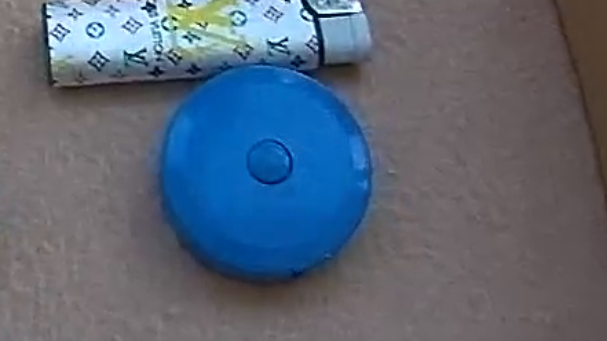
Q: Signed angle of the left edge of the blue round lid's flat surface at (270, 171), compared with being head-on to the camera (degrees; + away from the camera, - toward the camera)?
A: -10
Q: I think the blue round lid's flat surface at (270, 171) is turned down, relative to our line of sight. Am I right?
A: No.
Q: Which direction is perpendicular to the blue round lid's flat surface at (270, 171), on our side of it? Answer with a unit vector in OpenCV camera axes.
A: x=0.19, y=-0.33, z=-0.92
